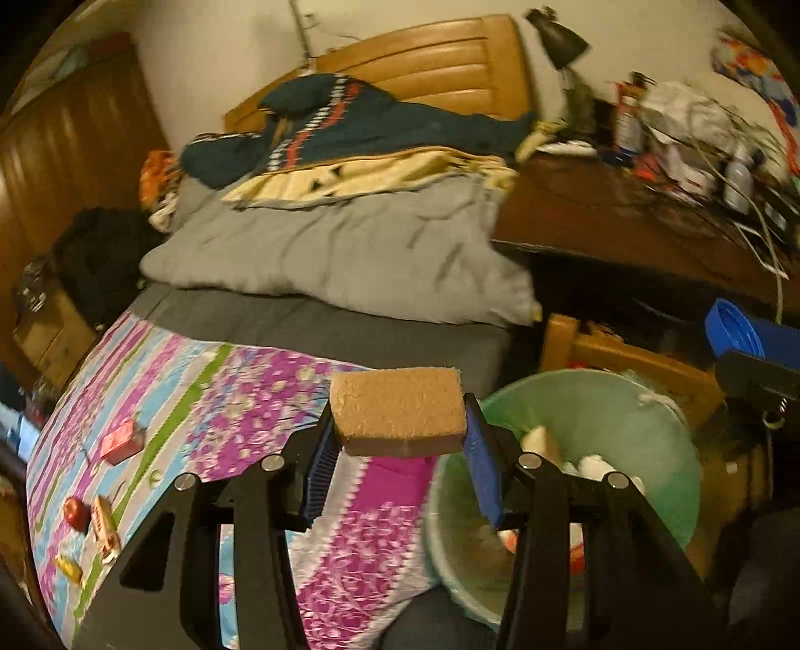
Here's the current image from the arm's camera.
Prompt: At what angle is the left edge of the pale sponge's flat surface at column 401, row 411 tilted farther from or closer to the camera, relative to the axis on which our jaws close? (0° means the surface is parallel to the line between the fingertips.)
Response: Closer to the camera by 1 degree.

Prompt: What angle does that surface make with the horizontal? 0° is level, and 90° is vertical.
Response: 17 degrees.

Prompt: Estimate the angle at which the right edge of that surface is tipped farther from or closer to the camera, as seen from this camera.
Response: Farther from the camera by 1 degree.

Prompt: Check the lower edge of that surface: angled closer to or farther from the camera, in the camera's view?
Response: Closer to the camera.

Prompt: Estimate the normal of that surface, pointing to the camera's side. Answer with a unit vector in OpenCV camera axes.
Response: x=0.02, y=-0.61, z=-0.79

